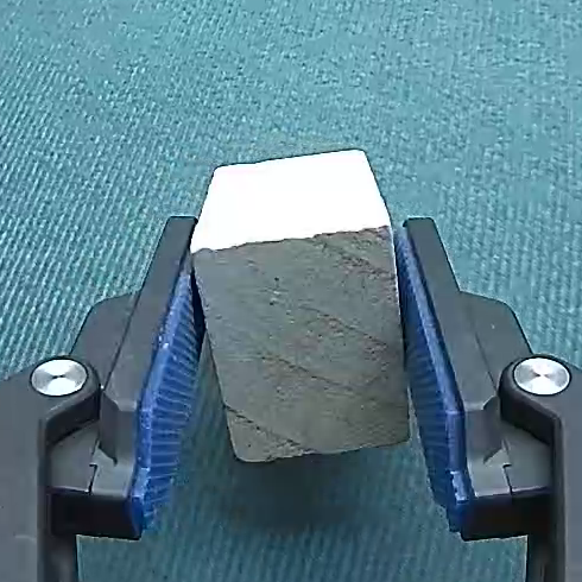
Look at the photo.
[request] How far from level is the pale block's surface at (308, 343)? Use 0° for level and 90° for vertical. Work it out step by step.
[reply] Normal (right, down, forward): (0.01, 0.38, -0.92)
Up: (-0.12, -0.35, -0.93)
Result: 44 deg
